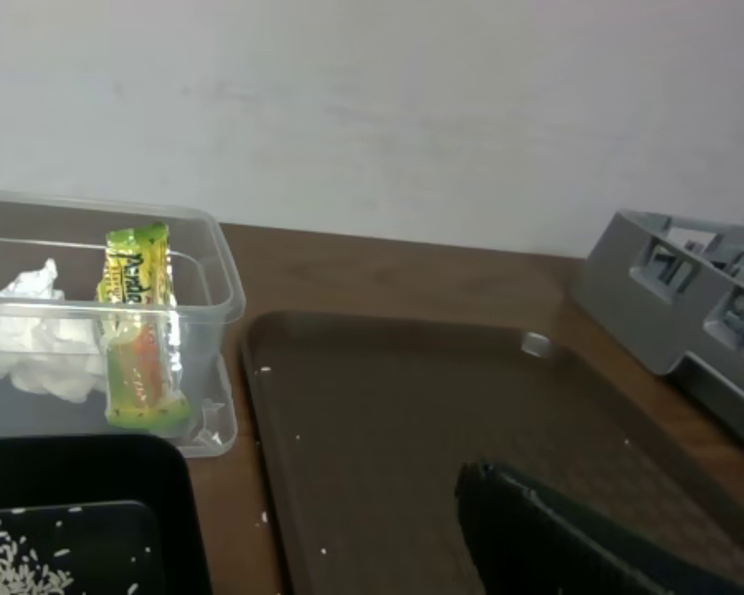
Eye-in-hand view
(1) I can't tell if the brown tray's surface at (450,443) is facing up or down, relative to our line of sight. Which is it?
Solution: up
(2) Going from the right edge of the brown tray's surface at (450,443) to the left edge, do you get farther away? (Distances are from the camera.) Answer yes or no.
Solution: no
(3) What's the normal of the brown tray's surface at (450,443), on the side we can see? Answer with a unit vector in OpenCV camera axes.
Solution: [0.28, -0.84, -0.46]
